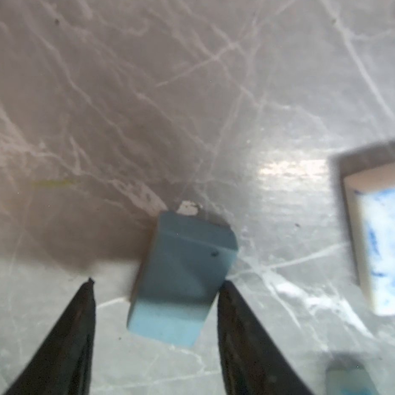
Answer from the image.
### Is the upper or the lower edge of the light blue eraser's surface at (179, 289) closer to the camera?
upper

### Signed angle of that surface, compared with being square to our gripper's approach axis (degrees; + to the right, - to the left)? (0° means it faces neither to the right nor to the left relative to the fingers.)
-4

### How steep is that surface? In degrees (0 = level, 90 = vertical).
1°

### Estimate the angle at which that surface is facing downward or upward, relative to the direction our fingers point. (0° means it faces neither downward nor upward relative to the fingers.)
up by 4°

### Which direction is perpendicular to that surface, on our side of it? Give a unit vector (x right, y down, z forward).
x=0.05, y=0.55, z=-0.83

